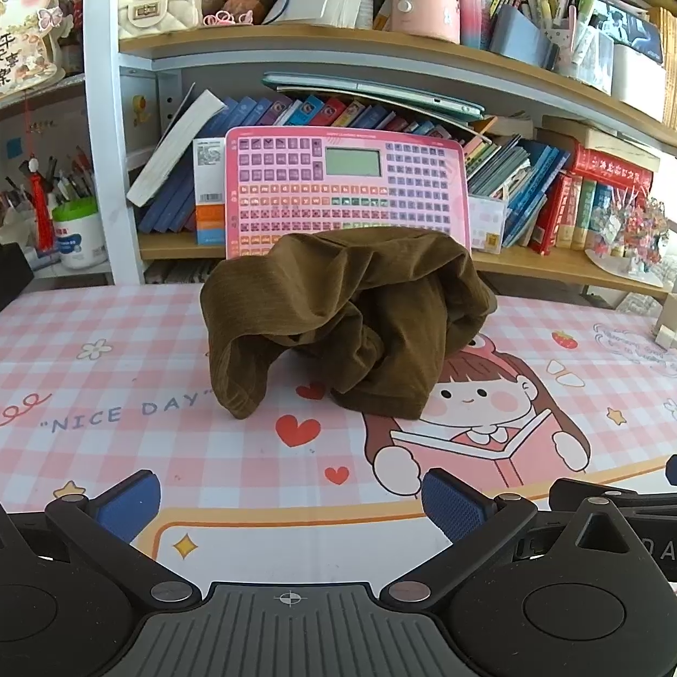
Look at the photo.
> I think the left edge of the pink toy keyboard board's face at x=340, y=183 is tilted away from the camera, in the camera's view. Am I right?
No
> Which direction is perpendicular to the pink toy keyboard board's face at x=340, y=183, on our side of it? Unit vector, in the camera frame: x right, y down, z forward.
[0.19, 0.10, -0.98]
